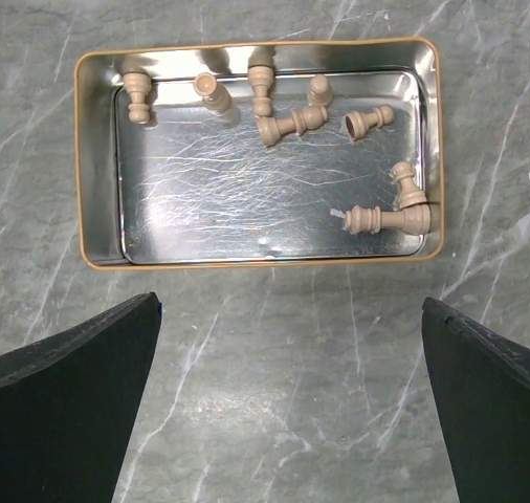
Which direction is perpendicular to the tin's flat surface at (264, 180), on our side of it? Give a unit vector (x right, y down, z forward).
[-0.13, 0.04, -0.99]

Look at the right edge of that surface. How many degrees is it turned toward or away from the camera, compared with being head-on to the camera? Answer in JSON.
{"direction": "toward", "degrees": 7}

